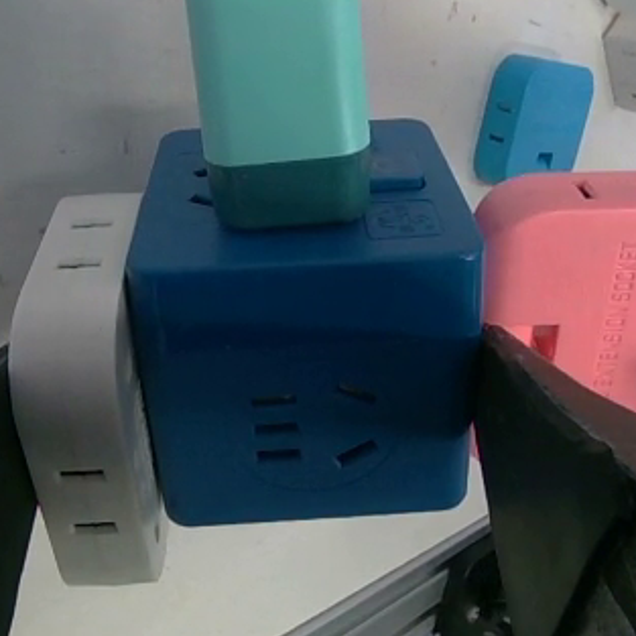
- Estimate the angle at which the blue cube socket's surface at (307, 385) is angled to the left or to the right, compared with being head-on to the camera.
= Right by 6 degrees.
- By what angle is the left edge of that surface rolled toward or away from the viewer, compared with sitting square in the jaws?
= Toward by 4 degrees.
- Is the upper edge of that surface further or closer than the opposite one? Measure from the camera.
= Closer.
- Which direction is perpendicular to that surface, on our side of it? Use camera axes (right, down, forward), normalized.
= x=0.10, y=0.56, z=-0.82
